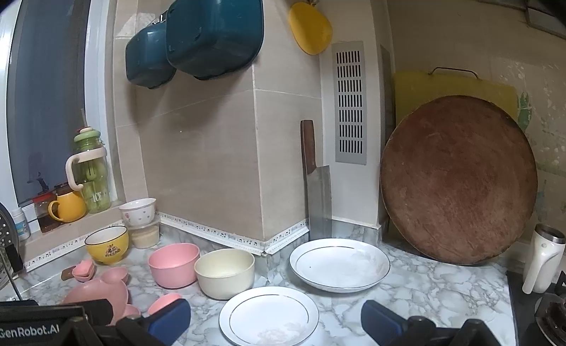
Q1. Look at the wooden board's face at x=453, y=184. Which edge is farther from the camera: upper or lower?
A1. The lower edge.

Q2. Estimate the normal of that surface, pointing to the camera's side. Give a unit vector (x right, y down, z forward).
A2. (-0.49, 0.22, -0.84)

